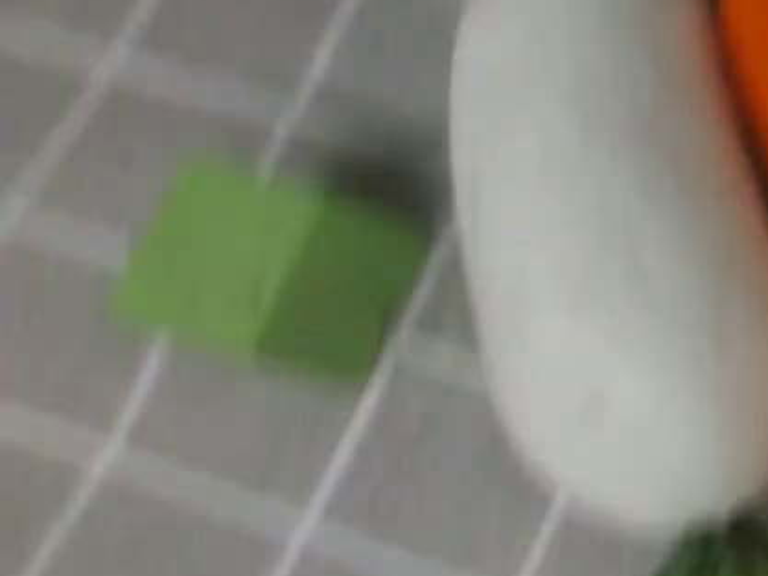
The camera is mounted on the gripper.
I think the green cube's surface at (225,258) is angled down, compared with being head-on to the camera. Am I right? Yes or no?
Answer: No.
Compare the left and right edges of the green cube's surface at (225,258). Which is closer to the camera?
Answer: Right.
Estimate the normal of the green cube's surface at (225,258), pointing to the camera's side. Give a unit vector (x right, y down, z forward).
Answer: [-0.56, -0.27, -0.78]
